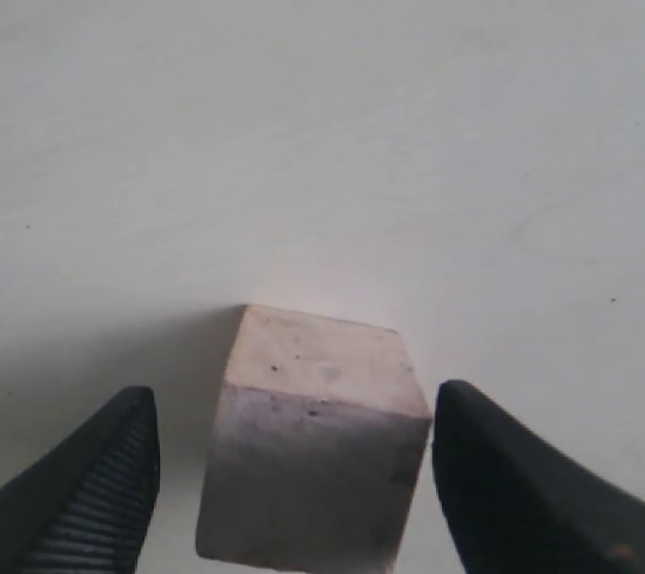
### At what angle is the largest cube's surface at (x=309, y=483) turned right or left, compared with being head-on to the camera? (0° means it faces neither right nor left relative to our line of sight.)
Left by 1 degree

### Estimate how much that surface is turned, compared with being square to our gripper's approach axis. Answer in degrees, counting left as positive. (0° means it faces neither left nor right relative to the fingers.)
4

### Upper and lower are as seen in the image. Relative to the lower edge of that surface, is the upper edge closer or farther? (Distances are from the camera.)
Closer

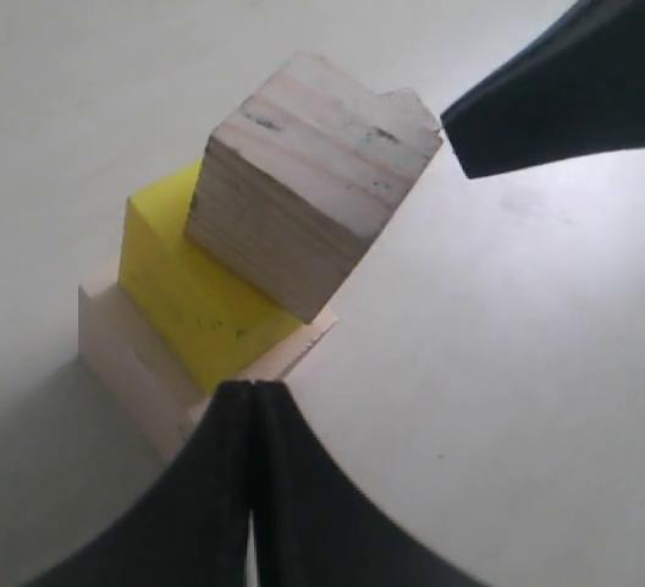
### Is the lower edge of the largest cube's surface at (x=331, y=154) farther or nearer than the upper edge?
Nearer

